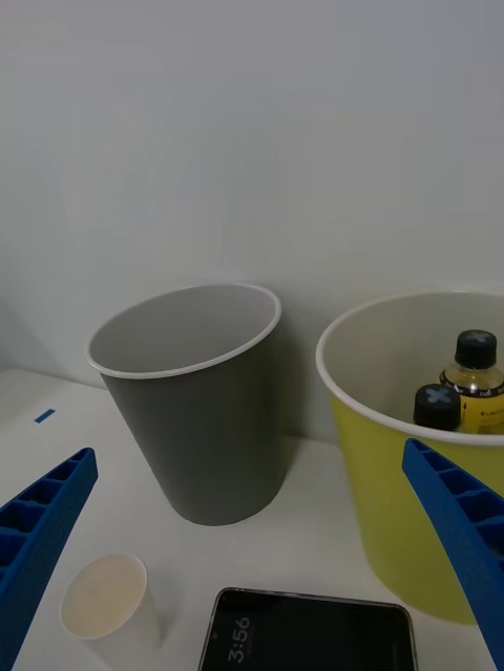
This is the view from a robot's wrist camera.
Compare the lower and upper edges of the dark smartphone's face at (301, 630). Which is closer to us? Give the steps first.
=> Normal (right, down, forward): x=-0.18, y=-0.87, z=-0.46
Result: Lower
